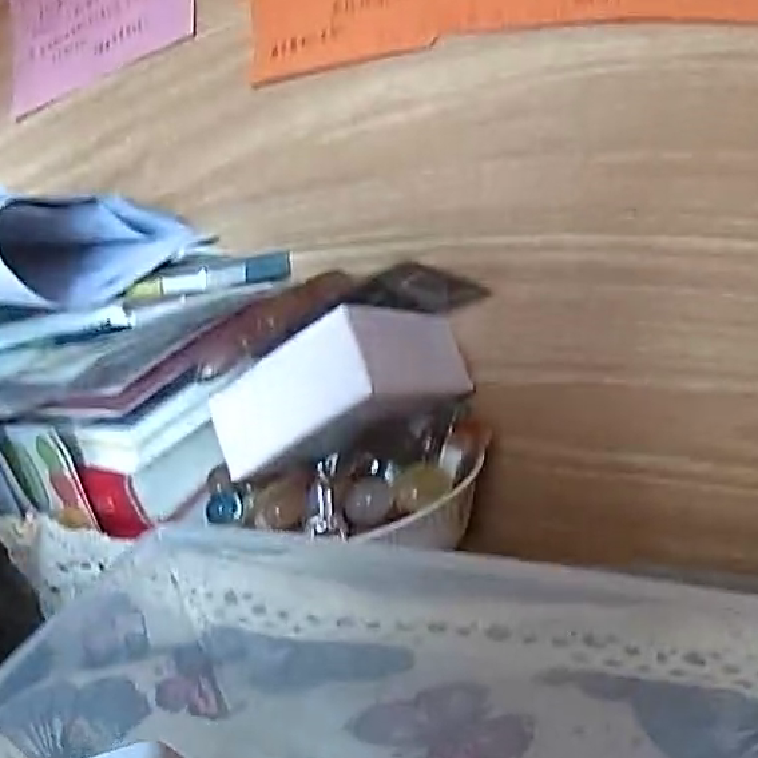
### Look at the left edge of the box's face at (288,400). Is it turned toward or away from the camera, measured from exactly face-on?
Away.

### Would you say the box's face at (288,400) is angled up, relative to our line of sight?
No.

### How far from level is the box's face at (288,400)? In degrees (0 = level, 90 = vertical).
77 deg.

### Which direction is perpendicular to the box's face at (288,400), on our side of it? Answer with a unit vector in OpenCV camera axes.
[-0.49, 0.14, -0.86]

